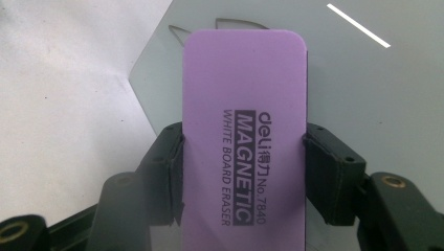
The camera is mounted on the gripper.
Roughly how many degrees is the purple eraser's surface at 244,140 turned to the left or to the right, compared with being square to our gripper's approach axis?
3 degrees to the left.

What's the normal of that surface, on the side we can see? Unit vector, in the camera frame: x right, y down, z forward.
(-0.05, -0.04, -1.00)

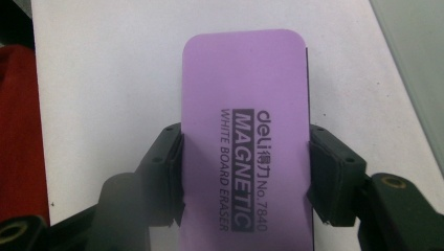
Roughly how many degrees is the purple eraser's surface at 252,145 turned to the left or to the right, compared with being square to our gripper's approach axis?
8 degrees to the left.

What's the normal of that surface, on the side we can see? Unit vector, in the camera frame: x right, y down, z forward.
(-0.12, -0.12, -0.99)

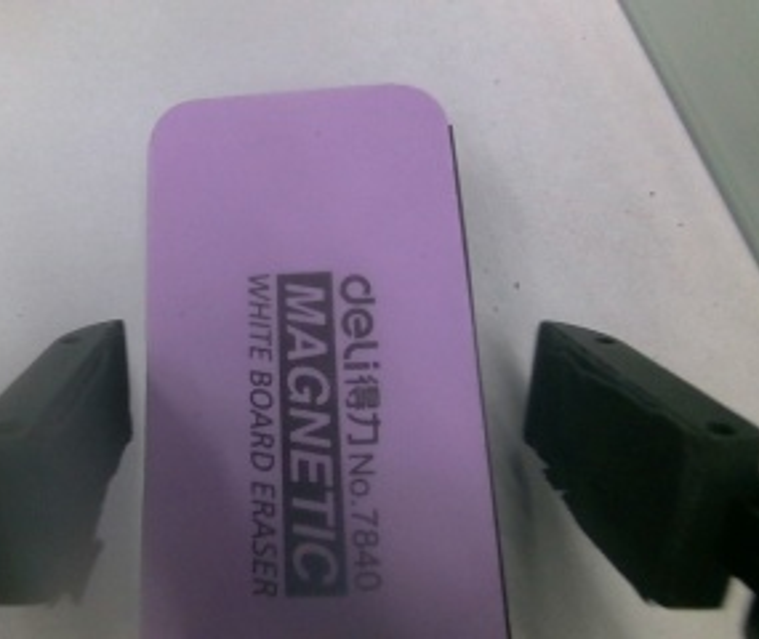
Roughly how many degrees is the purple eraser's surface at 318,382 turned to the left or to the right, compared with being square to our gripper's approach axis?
7 degrees to the left.

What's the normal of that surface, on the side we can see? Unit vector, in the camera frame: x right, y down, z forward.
(0.08, -0.23, -0.97)

